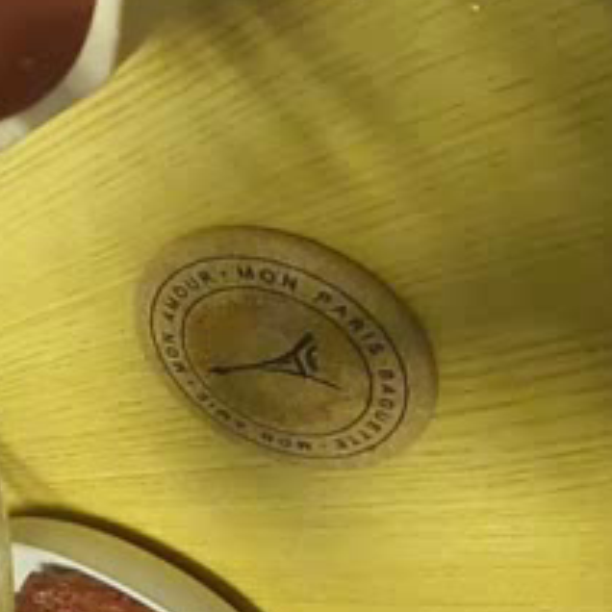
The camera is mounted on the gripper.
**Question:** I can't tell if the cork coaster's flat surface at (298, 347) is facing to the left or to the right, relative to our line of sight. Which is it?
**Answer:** left

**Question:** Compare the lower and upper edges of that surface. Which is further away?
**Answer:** lower

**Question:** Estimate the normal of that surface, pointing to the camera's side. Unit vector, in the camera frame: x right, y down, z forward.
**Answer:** x=-0.38, y=0.62, z=-0.69

